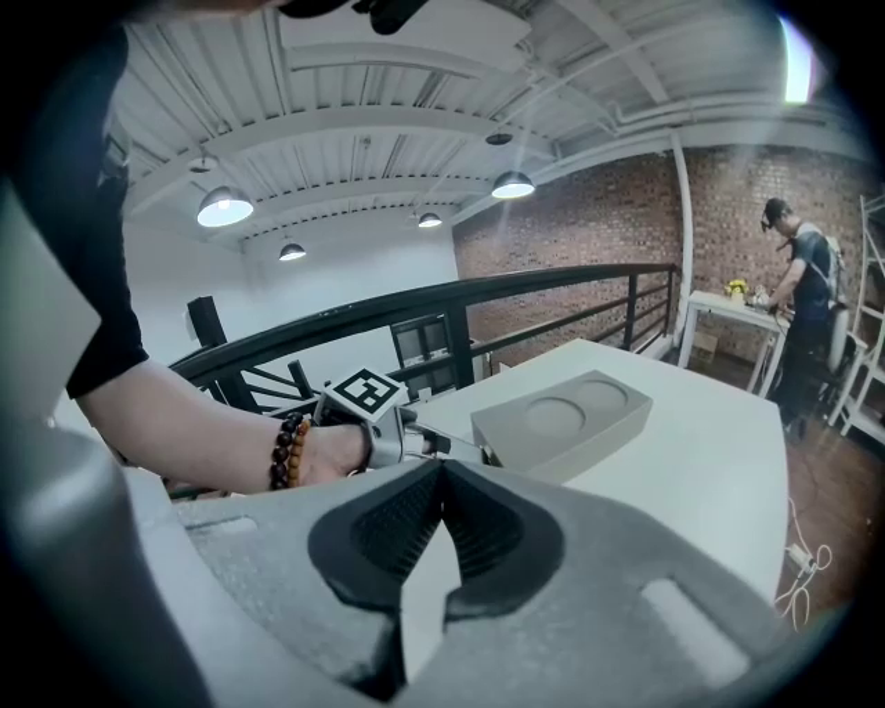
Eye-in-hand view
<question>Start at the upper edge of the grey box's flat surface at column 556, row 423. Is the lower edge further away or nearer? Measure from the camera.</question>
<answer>Nearer.</answer>
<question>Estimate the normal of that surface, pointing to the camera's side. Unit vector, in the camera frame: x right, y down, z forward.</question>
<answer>(-0.15, -0.90, -0.41)</answer>
